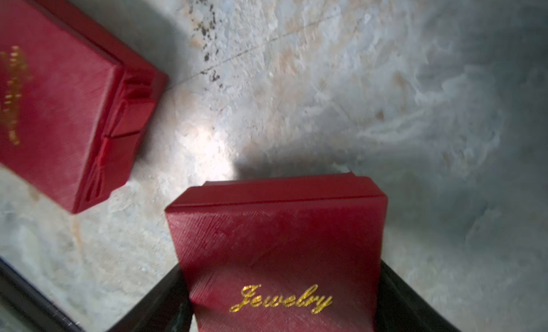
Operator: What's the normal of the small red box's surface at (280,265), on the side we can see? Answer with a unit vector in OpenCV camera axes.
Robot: (-0.05, 0.28, -0.96)
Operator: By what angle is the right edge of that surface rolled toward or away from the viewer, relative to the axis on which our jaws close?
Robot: Toward by 1°.
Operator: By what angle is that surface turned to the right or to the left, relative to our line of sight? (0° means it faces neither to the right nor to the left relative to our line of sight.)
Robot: Left by 1°.
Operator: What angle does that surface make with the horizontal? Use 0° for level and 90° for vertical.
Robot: 8°.
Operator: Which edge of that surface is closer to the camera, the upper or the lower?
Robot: Upper.
